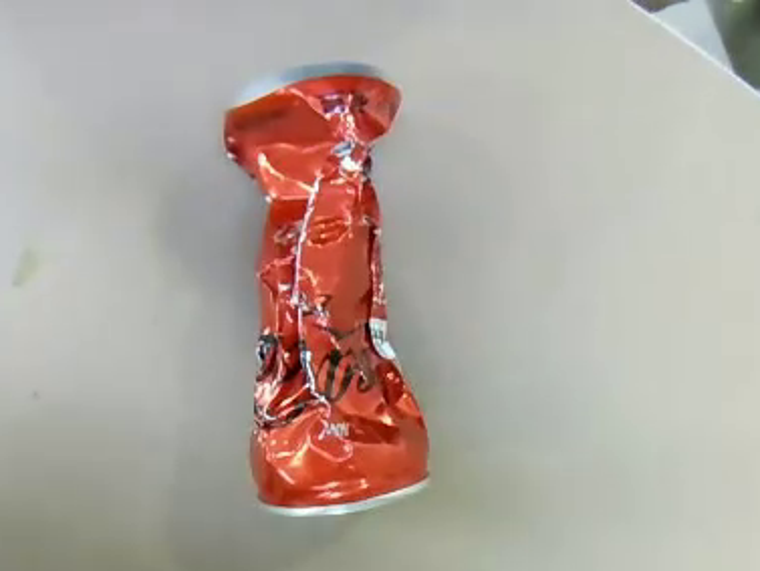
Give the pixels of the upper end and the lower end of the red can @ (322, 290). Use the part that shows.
(296, 67) and (346, 513)
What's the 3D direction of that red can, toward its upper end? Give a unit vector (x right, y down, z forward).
[-0.11, -0.99, 0.13]
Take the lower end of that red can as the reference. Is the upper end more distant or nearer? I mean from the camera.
More distant.
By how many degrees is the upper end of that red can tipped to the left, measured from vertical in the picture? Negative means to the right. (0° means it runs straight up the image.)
6
